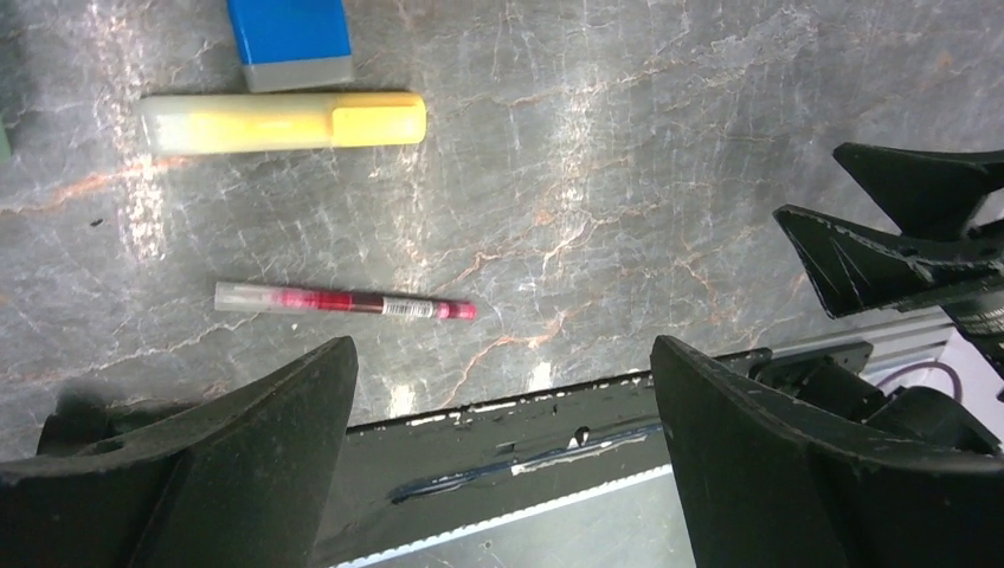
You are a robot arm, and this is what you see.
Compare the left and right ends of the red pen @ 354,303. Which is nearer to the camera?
left

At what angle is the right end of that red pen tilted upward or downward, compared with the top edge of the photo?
3° down

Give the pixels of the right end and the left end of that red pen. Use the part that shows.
476,310 and 214,295

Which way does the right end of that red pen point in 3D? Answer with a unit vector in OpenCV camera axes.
(0.87, 0.08, 0.49)

